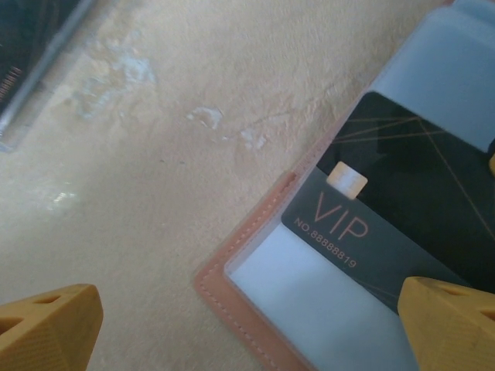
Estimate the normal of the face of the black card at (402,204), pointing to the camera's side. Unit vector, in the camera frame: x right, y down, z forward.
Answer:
(-0.20, -0.19, -0.96)
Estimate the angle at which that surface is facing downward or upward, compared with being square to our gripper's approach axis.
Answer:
37 degrees up
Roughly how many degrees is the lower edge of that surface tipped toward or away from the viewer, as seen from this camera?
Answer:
8 degrees toward
